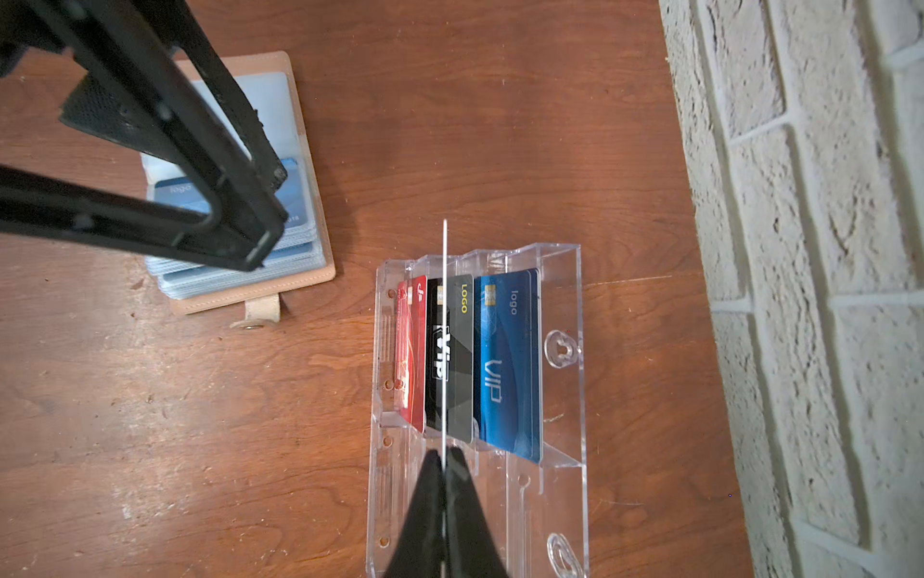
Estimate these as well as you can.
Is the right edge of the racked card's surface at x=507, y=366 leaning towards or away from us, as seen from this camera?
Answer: Towards us.
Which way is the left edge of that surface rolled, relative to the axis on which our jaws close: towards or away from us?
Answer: Away from us.
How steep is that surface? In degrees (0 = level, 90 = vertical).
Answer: 52 deg.
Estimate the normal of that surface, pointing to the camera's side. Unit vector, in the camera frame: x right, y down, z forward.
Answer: (-0.62, -0.09, -0.78)
